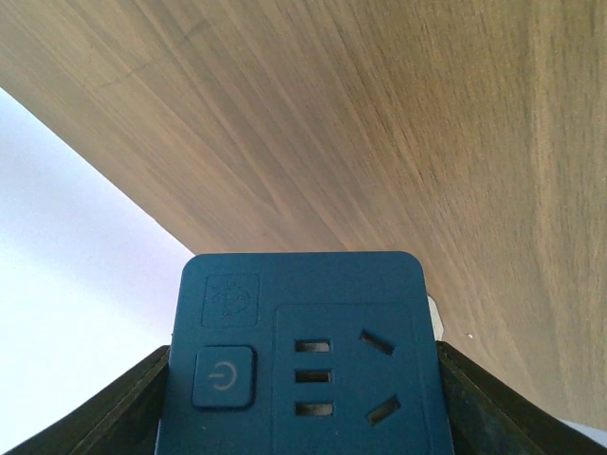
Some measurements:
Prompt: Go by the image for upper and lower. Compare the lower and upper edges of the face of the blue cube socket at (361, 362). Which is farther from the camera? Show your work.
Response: Normal (right, down, forward): [0.00, -0.49, -0.87]
Result: The upper edge.

